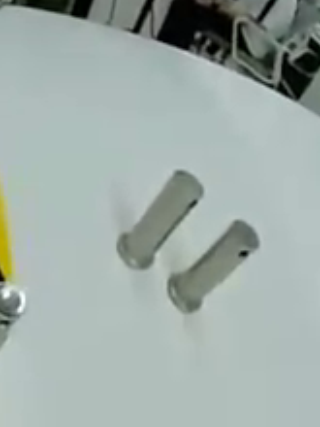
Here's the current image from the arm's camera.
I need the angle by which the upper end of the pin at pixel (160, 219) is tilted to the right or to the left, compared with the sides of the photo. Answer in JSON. {"direction": "right", "degrees": 38}
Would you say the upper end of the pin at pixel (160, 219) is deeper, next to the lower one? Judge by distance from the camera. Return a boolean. false
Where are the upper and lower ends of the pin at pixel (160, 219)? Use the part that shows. (193, 176) and (126, 262)
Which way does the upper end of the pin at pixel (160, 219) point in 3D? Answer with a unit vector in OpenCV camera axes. x=0.52, y=-0.64, z=-0.57
